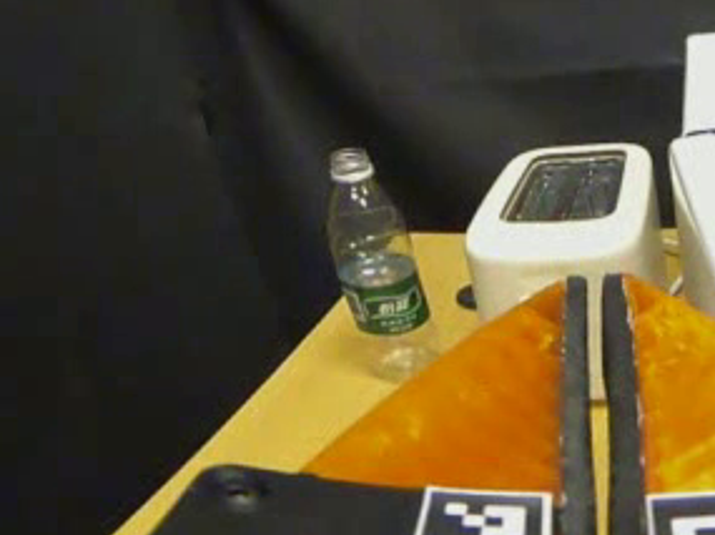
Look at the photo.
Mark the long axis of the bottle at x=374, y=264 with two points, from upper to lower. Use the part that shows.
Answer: x=343, y=148 and x=411, y=378
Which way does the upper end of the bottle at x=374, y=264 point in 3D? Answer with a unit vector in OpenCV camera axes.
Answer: x=-0.21, y=-0.89, z=-0.40
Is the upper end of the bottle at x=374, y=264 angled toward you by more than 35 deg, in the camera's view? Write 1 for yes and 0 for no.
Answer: 0
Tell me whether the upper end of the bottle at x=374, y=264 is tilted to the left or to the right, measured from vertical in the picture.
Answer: Left
